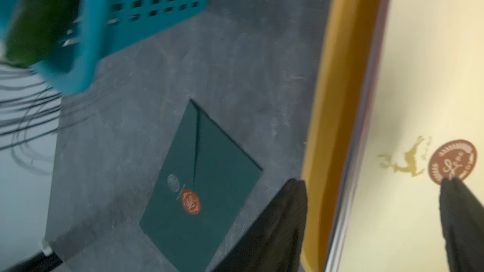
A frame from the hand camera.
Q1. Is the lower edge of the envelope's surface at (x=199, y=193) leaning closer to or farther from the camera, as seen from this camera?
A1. farther

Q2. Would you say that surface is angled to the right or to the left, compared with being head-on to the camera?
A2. left

